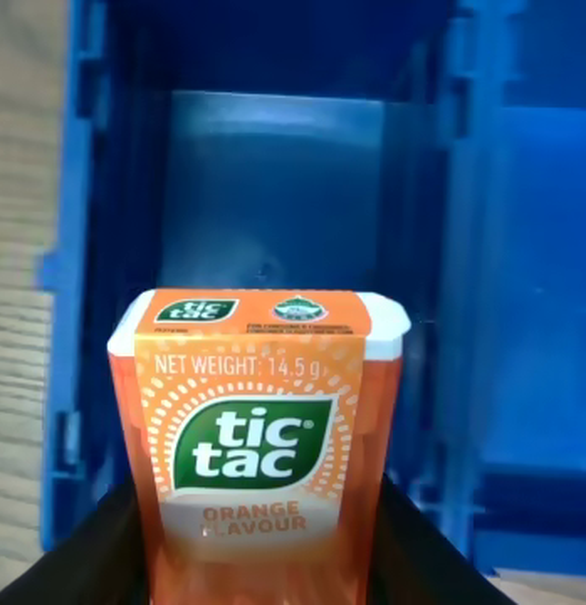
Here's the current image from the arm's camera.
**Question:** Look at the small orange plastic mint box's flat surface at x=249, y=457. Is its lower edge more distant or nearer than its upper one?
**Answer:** more distant

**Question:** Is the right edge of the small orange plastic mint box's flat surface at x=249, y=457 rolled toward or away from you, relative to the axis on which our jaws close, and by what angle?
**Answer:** away by 2 deg

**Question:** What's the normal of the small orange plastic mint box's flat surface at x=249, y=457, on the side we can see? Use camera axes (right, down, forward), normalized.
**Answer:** [0.05, 0.32, -0.95]

